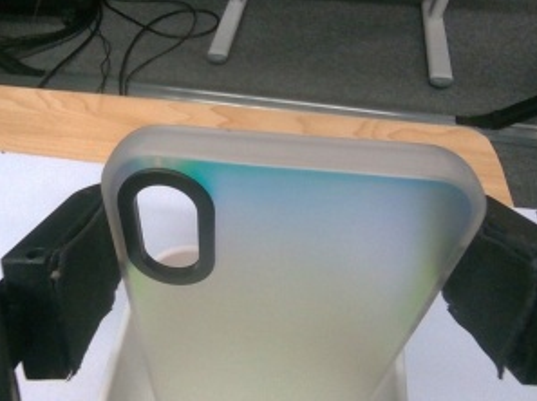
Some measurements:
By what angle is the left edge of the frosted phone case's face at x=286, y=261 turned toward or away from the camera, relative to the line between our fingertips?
away by 4°

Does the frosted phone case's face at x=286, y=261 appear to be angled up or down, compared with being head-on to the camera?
down

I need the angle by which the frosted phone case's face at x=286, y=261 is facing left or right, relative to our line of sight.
right by 3°

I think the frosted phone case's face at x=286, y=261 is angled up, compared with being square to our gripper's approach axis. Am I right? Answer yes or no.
no

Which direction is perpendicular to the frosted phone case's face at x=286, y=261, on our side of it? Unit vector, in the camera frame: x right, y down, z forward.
(0.01, 0.58, -0.81)

